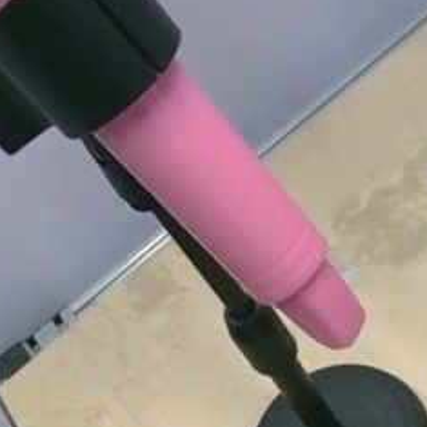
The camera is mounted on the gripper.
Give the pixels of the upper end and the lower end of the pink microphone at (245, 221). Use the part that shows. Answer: (126, 98) and (357, 337)
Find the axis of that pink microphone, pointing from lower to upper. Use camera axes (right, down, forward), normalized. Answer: (-0.66, -0.64, -0.39)
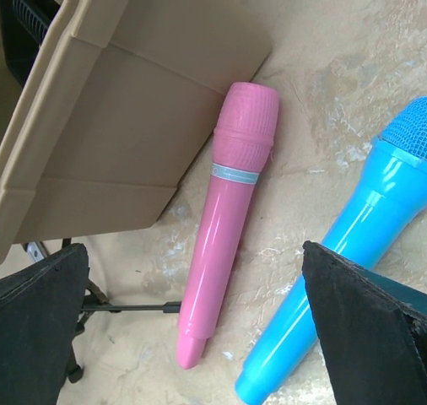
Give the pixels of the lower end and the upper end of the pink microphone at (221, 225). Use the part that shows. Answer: (184, 368) and (258, 84)
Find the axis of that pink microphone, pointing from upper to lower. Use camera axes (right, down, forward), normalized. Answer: (-0.24, 0.95, 0.20)
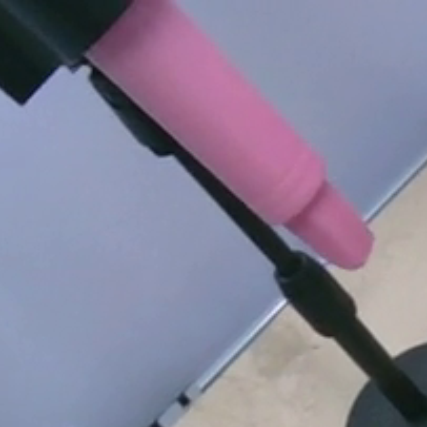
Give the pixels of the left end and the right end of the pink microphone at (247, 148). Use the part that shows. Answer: (109, 22) and (367, 258)
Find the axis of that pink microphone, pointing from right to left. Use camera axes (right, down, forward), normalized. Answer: (-0.74, -0.60, -0.31)
